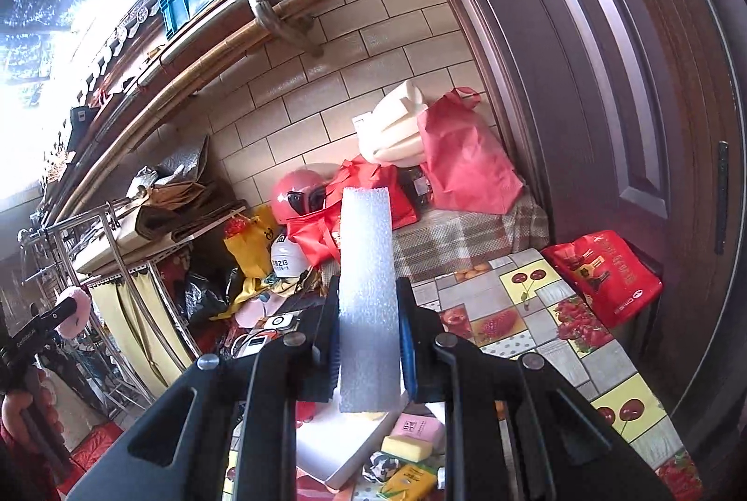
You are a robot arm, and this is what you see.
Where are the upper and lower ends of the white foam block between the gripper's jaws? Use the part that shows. (364,187) and (369,412)
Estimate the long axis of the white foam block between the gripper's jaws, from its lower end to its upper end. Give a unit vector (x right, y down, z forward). (-0.03, -0.87, 0.48)
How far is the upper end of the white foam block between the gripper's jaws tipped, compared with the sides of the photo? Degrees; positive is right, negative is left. -1
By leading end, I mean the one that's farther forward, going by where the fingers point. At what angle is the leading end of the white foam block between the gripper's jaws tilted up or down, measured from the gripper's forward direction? Up by 38°.
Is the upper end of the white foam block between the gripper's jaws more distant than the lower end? Yep.
